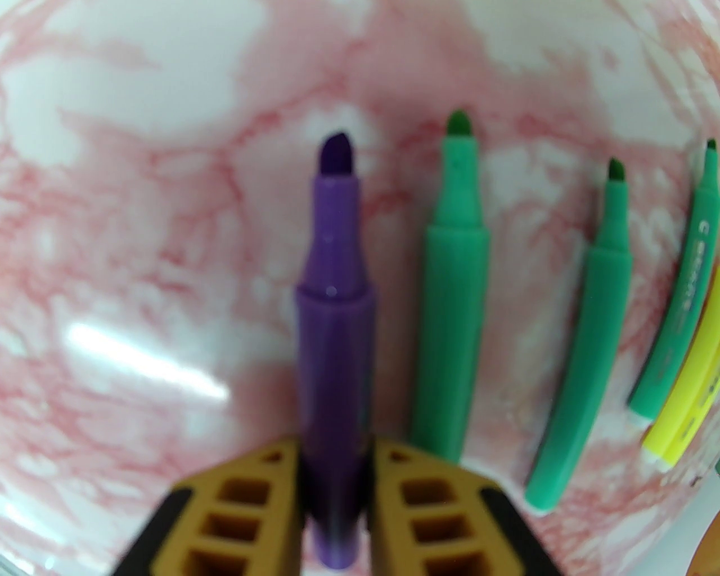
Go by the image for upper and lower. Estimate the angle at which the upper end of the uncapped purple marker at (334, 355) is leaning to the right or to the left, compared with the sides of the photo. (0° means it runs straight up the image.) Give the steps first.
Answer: Ends: upper (337, 132); lower (333, 568)
Result: Right by 1 degree
